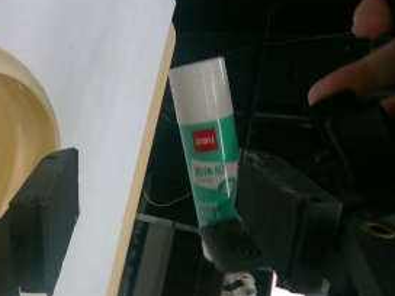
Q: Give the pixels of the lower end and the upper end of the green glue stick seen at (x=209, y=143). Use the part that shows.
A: (x=219, y=225) and (x=199, y=61)
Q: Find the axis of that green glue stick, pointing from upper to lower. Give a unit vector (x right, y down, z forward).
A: [0.13, 0.98, 0.16]
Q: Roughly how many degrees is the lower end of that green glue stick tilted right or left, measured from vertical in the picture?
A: Right by 7°.
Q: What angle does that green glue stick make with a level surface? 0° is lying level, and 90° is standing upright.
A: 12°.
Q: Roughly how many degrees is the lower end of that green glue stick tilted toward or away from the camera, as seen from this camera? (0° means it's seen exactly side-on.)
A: Away by 9°.
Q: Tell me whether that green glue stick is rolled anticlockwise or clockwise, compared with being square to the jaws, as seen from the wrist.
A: Anticlockwise.
